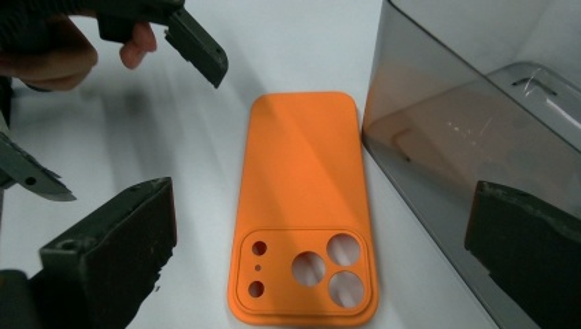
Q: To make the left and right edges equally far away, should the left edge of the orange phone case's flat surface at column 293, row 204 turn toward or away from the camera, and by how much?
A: Turn it toward the camera by 4 degrees
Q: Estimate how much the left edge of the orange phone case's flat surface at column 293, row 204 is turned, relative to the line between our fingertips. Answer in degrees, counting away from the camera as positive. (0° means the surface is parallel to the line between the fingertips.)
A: 5
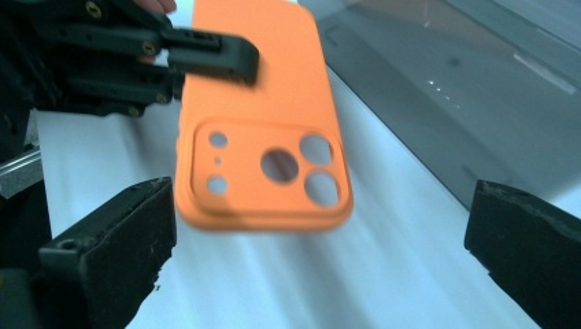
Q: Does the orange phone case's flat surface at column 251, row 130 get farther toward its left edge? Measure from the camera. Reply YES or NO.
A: NO
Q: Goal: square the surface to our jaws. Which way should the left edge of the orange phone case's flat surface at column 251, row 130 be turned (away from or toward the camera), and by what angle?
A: Turn it away from the camera by 13 degrees
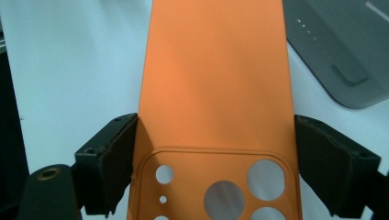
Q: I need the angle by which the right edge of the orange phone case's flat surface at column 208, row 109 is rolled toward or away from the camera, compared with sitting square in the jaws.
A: Toward by 1 degree
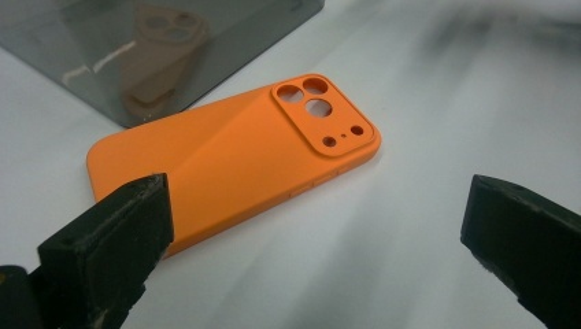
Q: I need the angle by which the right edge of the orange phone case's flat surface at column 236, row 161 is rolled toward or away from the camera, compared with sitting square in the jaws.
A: Away by 5 degrees
